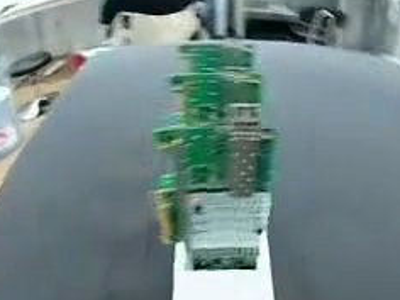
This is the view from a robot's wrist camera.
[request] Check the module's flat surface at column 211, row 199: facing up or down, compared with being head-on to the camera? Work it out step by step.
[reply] Normal (right, down, forward): (-0.06, 0.50, -0.86)
Result: down
